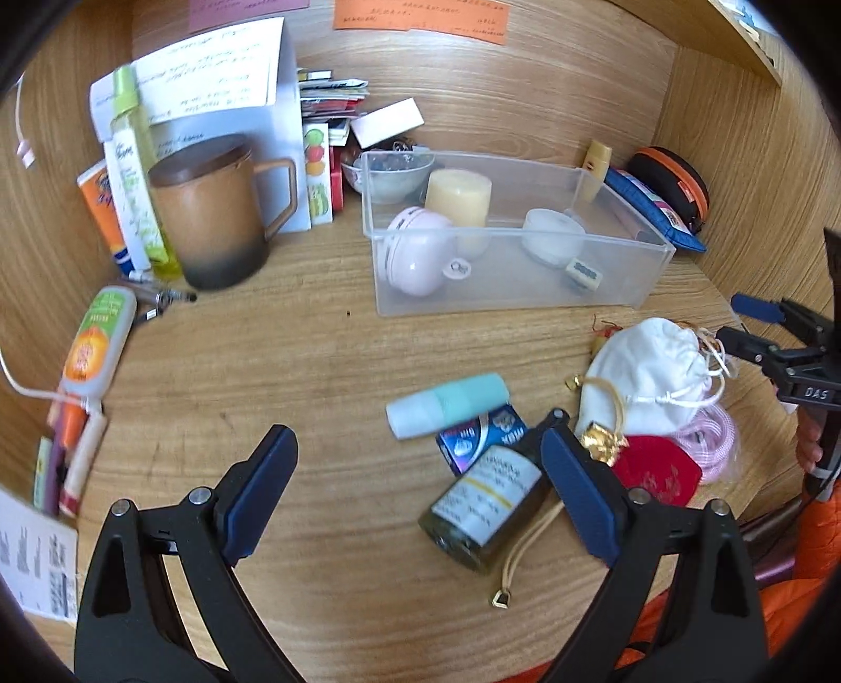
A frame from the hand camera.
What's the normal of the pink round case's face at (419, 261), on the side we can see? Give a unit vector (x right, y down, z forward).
[0.15, 0.82, -0.56]
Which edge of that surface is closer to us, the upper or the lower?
the upper edge
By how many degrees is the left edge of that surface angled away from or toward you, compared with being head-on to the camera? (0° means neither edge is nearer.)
11° toward me
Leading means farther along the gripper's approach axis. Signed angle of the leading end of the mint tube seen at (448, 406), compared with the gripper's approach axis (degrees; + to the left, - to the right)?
-69
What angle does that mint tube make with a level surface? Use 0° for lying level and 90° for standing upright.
1°
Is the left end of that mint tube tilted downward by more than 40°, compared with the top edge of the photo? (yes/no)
no
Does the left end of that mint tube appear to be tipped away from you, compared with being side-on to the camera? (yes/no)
no
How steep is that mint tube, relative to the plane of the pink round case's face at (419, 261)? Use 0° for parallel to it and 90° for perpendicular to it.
13°
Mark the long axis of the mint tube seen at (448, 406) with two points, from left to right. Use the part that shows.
(388, 424) and (507, 386)
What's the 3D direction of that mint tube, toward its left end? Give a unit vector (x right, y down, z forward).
[-0.92, 0.22, -0.31]
